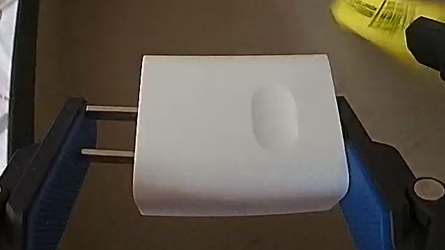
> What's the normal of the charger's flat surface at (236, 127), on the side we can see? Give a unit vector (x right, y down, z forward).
x=0.05, y=-0.38, z=-0.92
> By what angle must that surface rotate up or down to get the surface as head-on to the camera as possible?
turn it down by 22 degrees
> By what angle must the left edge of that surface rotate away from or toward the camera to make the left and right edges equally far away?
turn it away from the camera by 5 degrees
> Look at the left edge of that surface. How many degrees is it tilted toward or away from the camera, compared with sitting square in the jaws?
0 degrees
